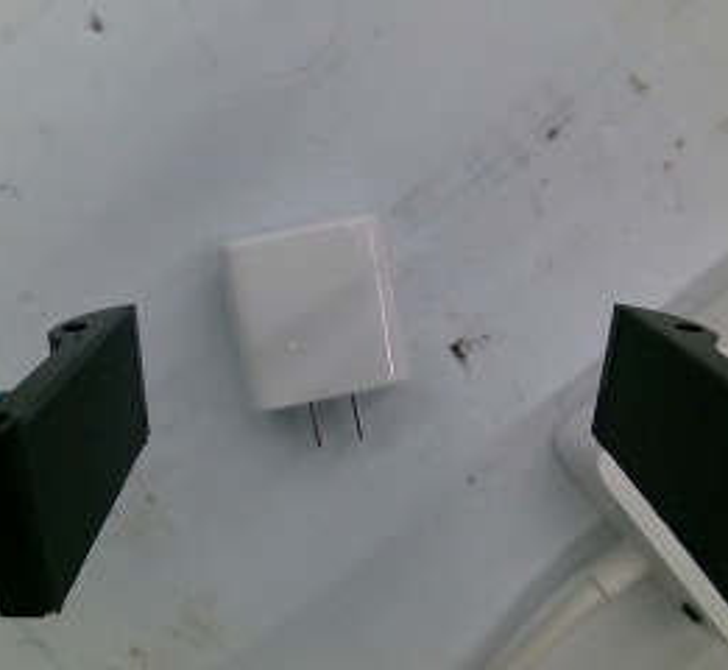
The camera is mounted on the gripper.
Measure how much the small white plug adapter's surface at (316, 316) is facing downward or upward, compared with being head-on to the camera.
downward by 1 deg
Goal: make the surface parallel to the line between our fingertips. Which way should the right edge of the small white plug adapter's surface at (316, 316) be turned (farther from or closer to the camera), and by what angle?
turn it closer to the camera by 1 deg
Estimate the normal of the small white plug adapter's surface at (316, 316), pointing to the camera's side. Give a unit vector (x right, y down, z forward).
x=0.08, y=0.05, z=-0.99
